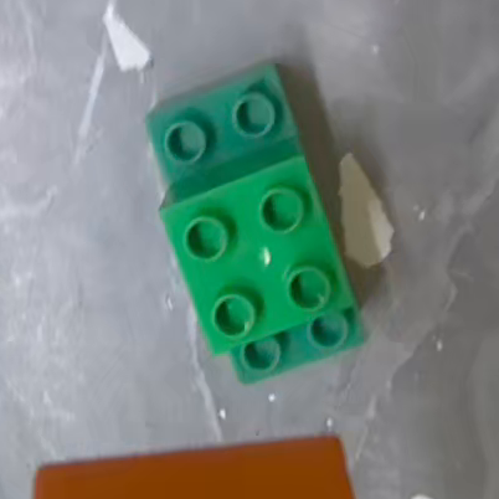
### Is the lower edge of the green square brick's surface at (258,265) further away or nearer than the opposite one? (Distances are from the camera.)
further away

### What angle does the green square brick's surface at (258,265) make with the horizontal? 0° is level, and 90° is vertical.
4°

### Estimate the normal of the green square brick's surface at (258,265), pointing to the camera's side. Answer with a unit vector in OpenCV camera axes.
(0.08, 0.28, -0.96)

